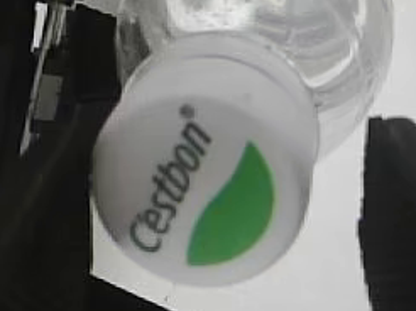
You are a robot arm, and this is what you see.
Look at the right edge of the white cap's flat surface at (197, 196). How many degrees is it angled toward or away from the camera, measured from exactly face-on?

Toward by 8°.

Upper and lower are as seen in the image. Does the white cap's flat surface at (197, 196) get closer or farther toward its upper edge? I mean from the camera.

Closer.

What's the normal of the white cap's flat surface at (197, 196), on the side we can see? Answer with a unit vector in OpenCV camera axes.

(-0.11, 0.37, -0.92)

